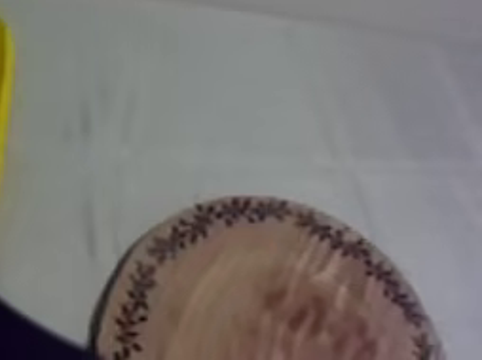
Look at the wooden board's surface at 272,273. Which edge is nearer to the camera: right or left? left
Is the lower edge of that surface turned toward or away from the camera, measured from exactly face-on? toward
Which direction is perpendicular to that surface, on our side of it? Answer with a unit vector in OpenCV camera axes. (0.40, -0.59, -0.71)
